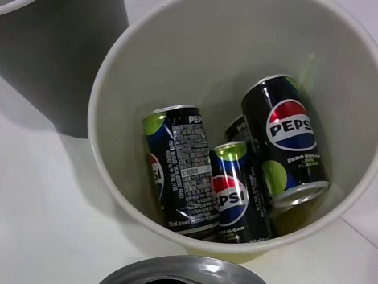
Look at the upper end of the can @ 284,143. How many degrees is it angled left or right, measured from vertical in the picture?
Left by 14 deg
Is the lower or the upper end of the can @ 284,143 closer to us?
Lower
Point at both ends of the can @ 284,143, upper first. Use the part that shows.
267,77 and 299,203
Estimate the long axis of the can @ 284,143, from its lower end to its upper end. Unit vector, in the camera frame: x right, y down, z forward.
[-0.19, -0.87, 0.46]
